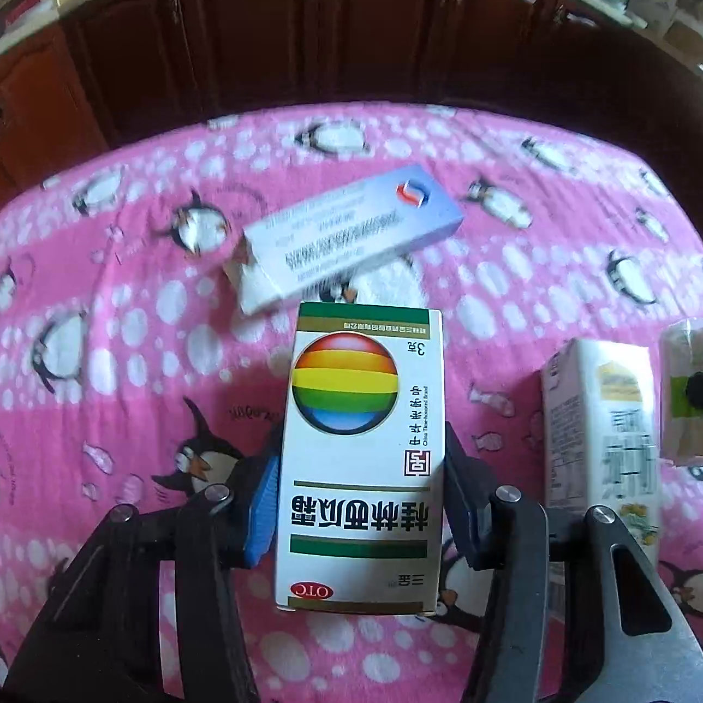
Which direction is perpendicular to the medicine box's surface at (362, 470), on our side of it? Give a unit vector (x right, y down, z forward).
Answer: (0.02, -0.38, -0.92)
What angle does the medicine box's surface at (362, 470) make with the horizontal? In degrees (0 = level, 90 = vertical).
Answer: 2°
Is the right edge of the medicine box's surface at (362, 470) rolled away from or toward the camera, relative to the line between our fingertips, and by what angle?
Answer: 2° away from the camera
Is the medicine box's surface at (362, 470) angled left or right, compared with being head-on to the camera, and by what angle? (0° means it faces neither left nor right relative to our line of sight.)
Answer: 3° right
